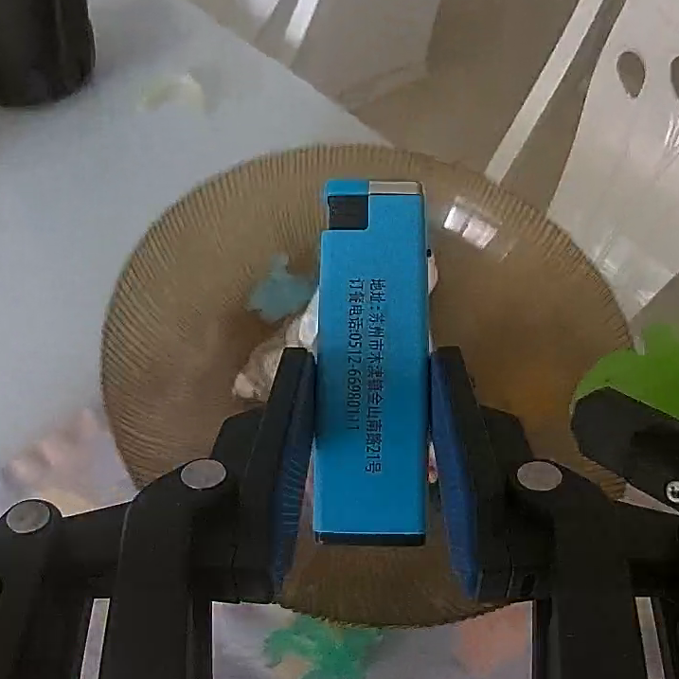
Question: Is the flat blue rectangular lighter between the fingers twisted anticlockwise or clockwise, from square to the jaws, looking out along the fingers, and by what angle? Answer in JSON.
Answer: {"direction": "clockwise", "degrees": 1}

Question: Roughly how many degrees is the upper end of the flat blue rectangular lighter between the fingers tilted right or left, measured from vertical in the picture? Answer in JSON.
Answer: {"direction": "right", "degrees": 1}

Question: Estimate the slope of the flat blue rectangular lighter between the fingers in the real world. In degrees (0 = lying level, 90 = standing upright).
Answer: 25 degrees.

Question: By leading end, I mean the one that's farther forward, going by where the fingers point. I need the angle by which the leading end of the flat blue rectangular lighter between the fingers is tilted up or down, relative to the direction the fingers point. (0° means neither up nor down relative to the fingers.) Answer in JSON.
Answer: {"direction": "up", "degrees": 56}

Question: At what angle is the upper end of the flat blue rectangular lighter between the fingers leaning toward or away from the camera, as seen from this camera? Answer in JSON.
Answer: {"direction": "away", "degrees": 5}

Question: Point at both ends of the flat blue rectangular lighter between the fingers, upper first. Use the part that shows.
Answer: (374, 180) and (369, 545)

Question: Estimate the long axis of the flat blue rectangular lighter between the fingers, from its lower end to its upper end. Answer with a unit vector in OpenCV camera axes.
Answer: (0.03, -0.99, 0.12)

